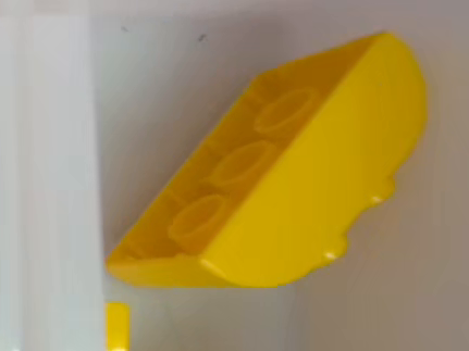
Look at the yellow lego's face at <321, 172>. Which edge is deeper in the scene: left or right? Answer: The right edge.
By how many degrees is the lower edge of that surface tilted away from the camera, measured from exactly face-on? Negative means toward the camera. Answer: -11
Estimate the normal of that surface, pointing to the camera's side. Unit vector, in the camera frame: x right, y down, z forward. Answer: [0.64, -0.13, -0.76]
